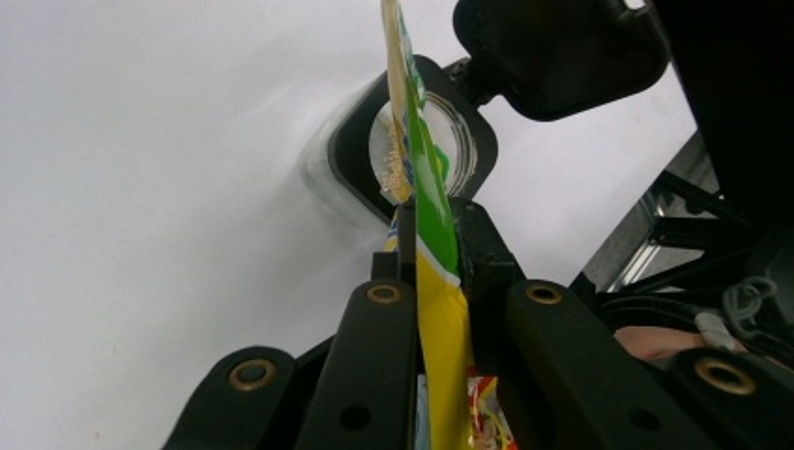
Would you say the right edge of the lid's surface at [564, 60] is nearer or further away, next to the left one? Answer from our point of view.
nearer
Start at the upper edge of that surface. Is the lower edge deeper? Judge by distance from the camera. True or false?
true
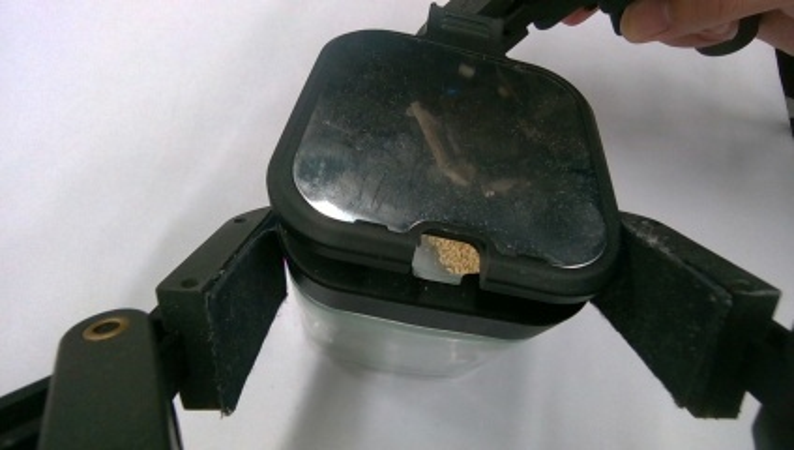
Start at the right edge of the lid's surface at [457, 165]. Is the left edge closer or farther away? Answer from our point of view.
closer
